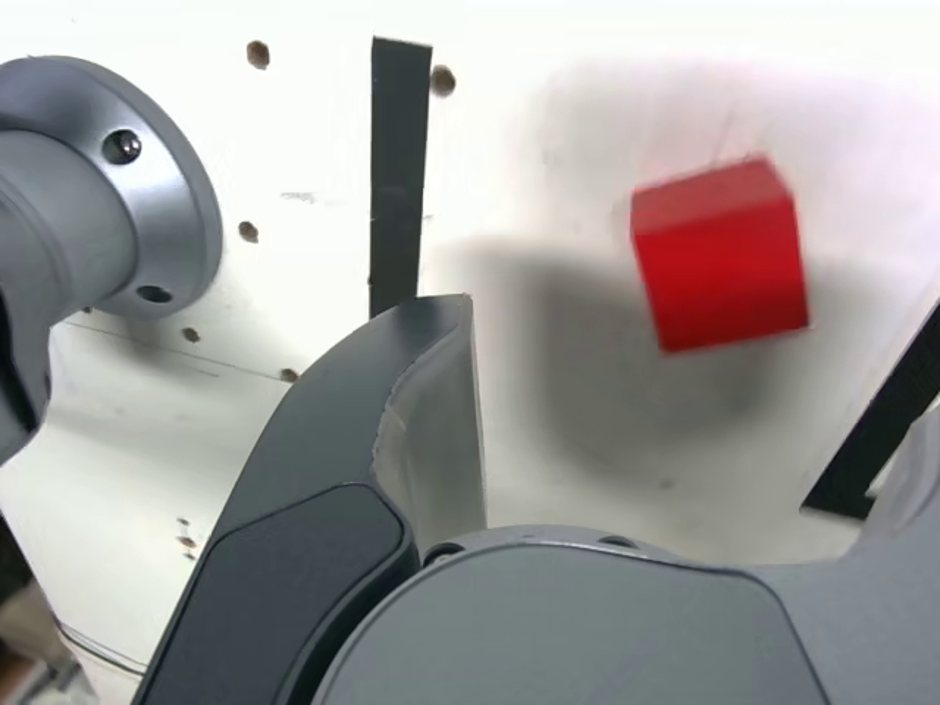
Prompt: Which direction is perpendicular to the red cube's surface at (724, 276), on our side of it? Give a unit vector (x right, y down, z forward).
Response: x=-0.25, y=0.52, z=-0.82

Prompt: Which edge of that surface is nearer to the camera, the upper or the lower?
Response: The upper edge

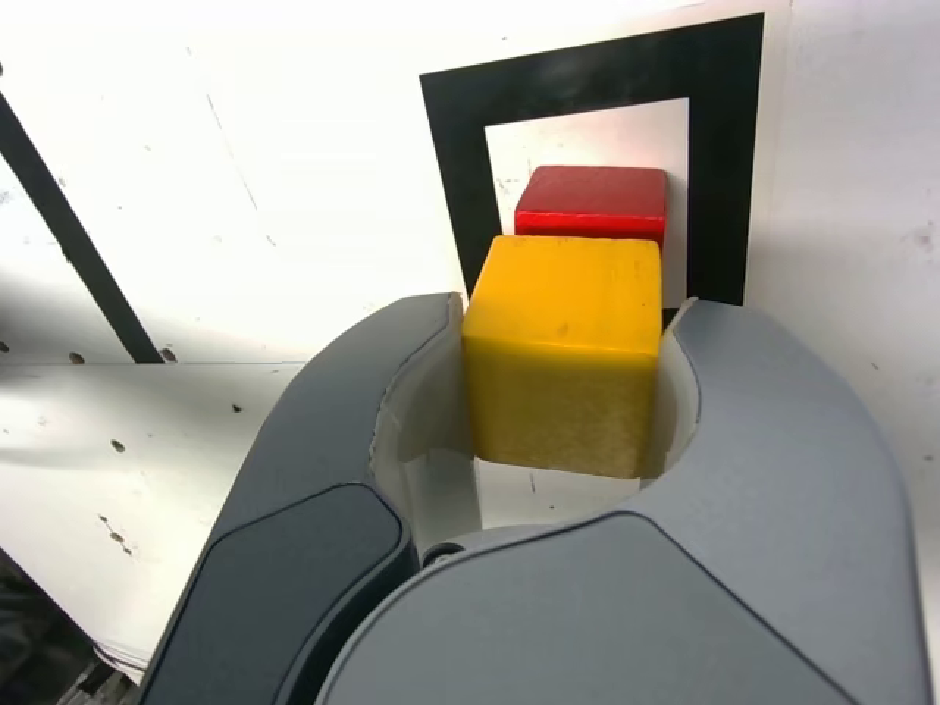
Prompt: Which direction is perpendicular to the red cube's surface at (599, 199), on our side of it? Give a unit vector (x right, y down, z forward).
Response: x=-0.06, y=-0.82, z=-0.57

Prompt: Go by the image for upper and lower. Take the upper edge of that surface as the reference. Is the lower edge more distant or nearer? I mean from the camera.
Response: Nearer

